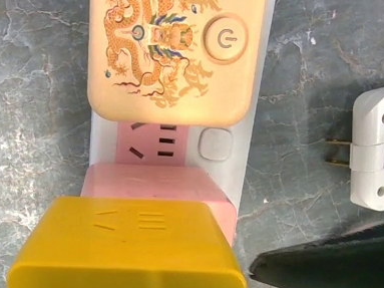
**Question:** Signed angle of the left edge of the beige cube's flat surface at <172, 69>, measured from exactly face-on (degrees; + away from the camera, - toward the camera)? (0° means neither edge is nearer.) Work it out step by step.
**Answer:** Normal (right, down, forward): x=0.13, y=0.16, z=-0.98
Result: -5

